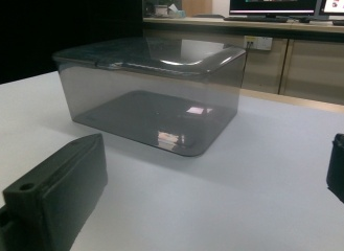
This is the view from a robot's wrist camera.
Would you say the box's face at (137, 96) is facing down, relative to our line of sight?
Yes

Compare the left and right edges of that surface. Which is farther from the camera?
Left

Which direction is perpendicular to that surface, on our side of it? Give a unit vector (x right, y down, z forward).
[-0.51, 0.43, -0.74]

